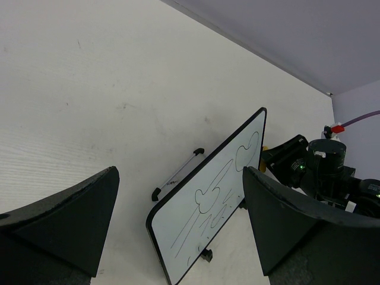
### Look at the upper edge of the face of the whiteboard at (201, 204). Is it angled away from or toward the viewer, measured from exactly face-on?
toward the viewer

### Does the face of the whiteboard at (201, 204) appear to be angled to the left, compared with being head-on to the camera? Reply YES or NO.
NO

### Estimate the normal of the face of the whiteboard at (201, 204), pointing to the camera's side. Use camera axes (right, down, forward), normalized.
(0.77, 0.34, -0.55)

